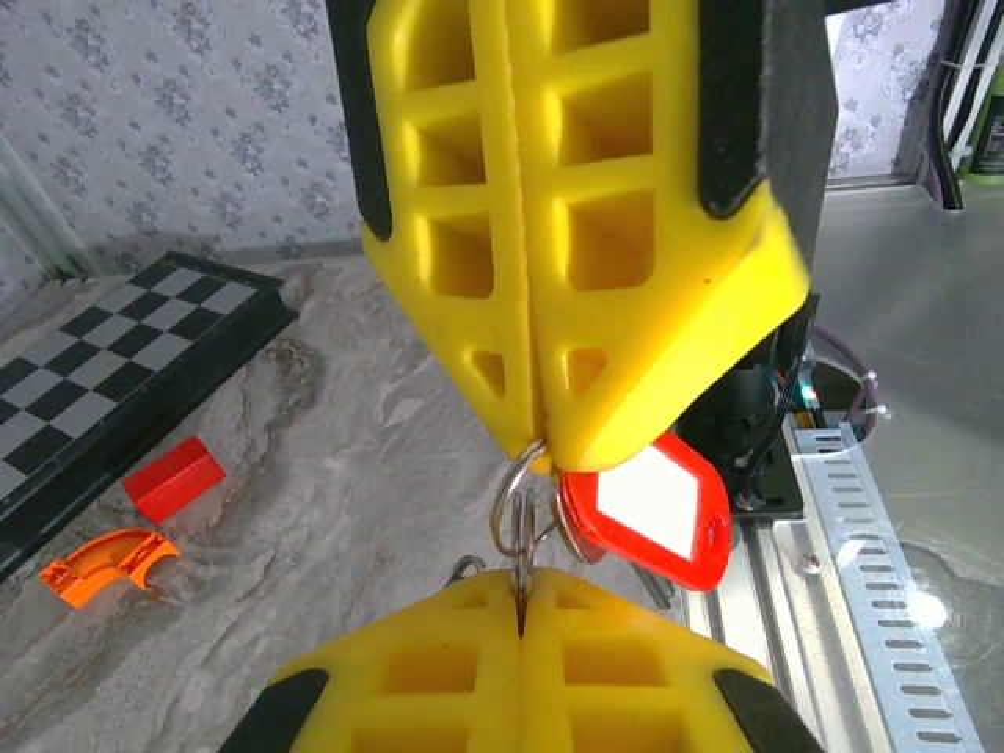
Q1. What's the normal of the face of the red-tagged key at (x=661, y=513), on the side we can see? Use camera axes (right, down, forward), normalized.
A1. [0.71, -0.16, -0.69]

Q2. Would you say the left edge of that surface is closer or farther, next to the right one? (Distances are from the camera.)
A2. closer

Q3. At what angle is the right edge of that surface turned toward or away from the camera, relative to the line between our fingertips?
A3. 47 degrees away

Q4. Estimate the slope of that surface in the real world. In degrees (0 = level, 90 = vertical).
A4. 61 degrees

